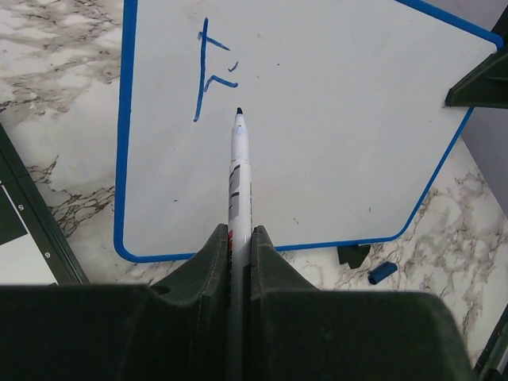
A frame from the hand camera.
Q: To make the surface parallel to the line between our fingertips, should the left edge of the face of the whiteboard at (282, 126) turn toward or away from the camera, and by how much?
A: Turn it 23° away from the camera.
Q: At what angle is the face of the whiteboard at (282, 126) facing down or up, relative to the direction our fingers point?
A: 17° up.
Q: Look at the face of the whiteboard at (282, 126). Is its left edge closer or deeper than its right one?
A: Closer.
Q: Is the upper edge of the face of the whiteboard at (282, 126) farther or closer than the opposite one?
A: Closer.
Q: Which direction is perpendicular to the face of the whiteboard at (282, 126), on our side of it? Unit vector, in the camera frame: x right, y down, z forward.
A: [0.38, 0.50, -0.78]
